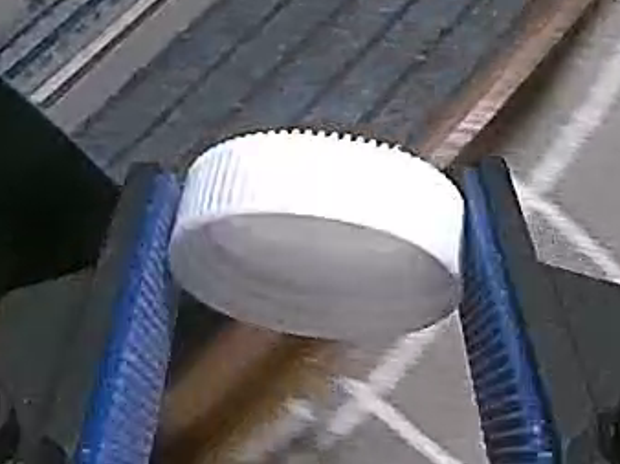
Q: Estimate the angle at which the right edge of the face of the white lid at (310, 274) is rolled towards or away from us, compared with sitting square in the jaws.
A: Towards by 9 deg.
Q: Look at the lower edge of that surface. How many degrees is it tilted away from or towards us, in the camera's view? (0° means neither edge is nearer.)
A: Away by 56 deg.
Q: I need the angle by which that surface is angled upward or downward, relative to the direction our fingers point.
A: Down by 22 deg.
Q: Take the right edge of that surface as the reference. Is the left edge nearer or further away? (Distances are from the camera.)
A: Further away.
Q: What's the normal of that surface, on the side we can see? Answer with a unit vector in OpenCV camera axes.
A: (-0.15, 0.80, -0.58)
